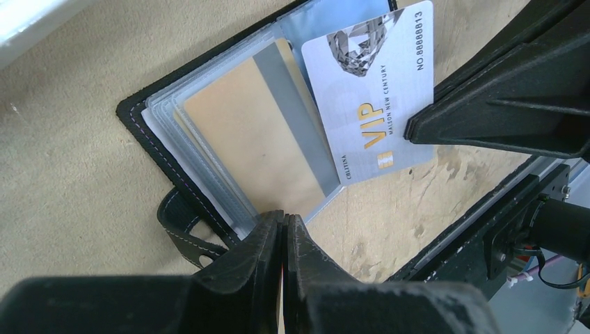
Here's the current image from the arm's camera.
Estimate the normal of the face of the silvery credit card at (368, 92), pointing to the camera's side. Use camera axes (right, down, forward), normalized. (0.01, 0.60, -0.80)
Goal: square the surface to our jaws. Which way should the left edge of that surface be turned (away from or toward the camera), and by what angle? Turn it 1° away from the camera.
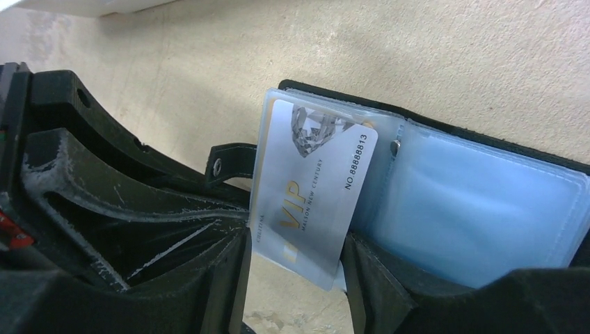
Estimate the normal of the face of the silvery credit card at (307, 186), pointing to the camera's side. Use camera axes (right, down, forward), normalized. (-0.54, 0.18, -0.82)
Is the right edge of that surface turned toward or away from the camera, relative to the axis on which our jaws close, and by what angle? 32° toward the camera.
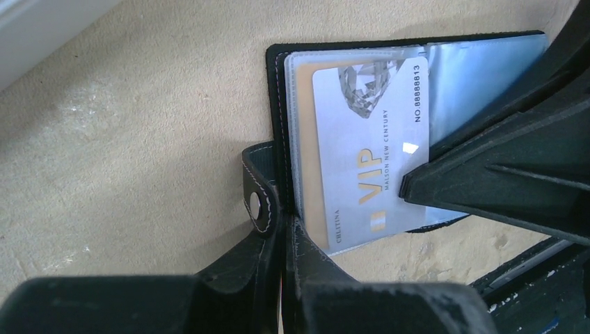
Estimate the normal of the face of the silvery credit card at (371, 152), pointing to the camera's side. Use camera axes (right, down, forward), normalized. (0.28, 0.29, -0.92)
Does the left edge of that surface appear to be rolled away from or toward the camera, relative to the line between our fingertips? Toward the camera.
